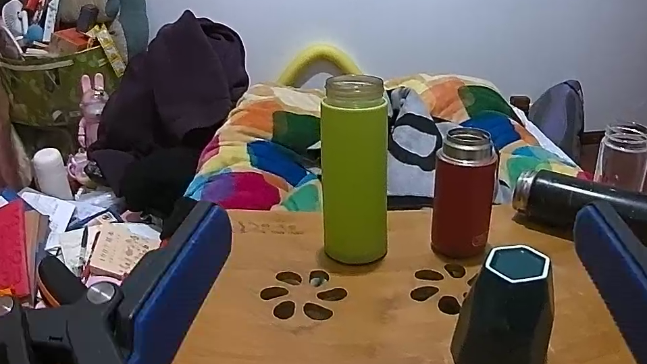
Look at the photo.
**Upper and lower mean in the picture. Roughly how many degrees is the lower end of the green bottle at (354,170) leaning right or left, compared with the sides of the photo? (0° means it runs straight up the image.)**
Right by 3°

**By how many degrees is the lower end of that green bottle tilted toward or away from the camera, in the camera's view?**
Away from the camera by 24°

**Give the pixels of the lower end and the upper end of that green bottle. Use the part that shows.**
(360,265) and (350,74)

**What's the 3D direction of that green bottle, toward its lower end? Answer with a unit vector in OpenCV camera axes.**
(0.07, 0.91, 0.41)

